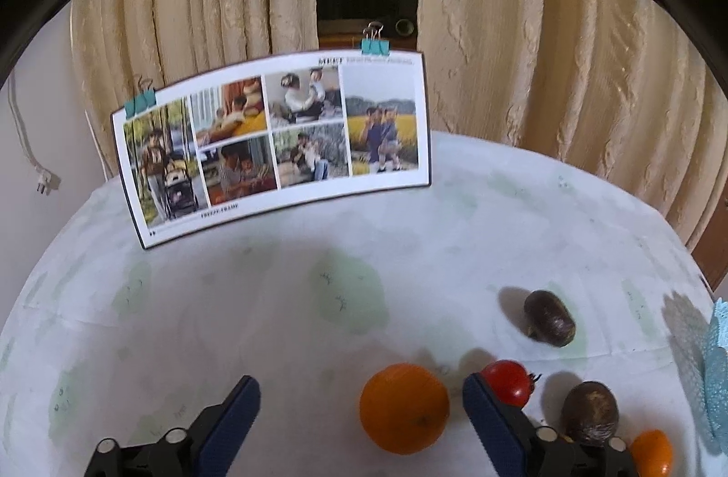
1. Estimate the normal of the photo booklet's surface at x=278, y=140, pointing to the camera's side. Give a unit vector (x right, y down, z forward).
(0.29, 0.35, -0.89)
